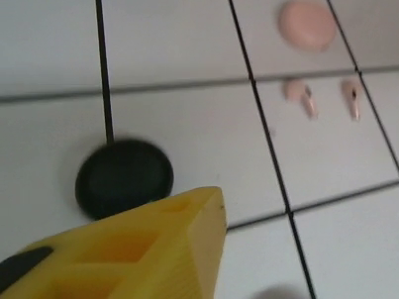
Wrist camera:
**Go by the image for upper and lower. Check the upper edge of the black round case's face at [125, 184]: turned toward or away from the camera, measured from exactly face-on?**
Away.

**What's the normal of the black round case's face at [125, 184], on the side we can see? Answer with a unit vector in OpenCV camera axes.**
(0.24, -0.42, -0.88)

